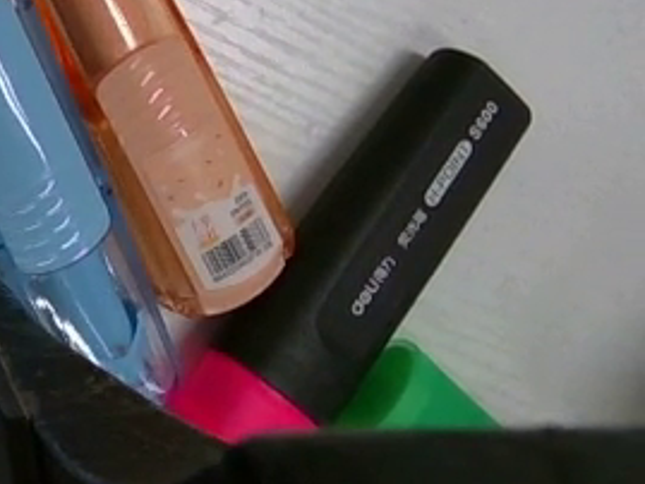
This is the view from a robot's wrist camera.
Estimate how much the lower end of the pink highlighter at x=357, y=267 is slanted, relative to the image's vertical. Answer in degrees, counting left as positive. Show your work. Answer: Ends: lower x=230, y=453; upper x=491, y=66
Result: 34
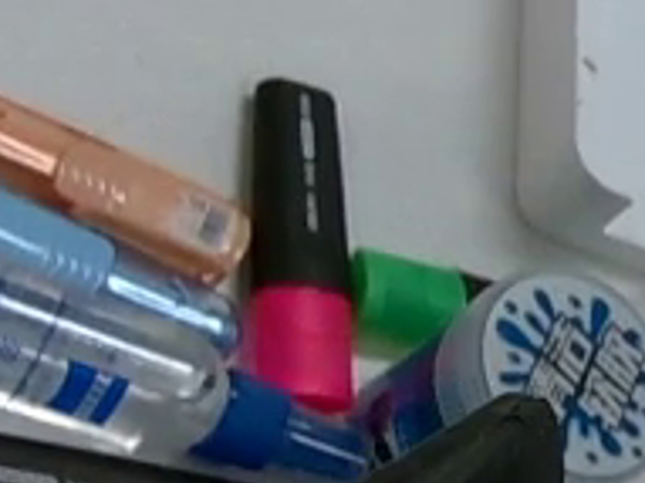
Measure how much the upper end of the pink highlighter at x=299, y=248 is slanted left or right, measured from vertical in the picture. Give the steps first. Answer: Ends: upper x=298, y=79; lower x=300, y=416
Result: 0 degrees
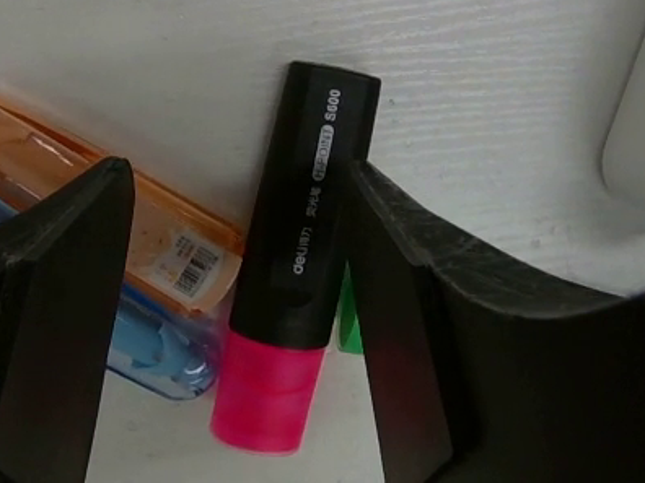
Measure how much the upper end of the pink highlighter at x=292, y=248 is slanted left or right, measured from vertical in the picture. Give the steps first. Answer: Ends: upper x=329, y=66; lower x=251, y=451
Result: 11 degrees right
